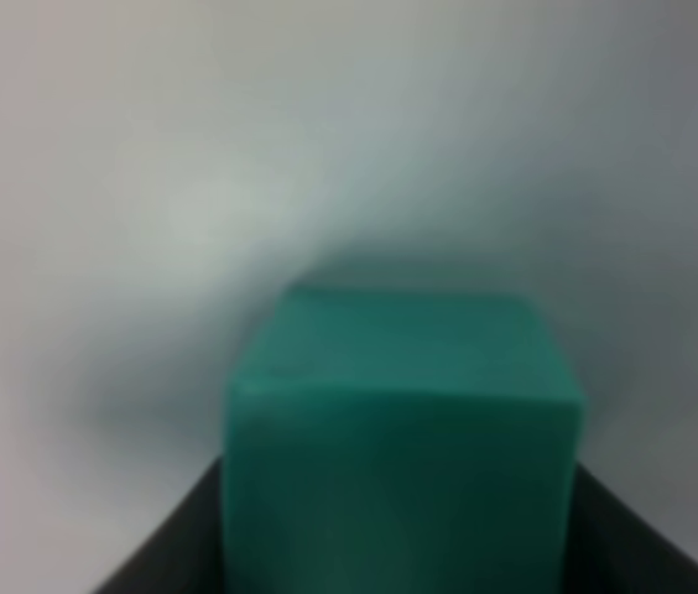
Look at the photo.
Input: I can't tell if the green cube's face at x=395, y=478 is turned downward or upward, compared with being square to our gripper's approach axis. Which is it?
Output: Up.
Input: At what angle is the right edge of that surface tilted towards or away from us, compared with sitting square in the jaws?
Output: Towards by 4 degrees.
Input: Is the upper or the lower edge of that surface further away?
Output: Lower.
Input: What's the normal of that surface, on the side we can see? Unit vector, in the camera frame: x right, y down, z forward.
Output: x=-0.05, y=0.25, z=-0.97
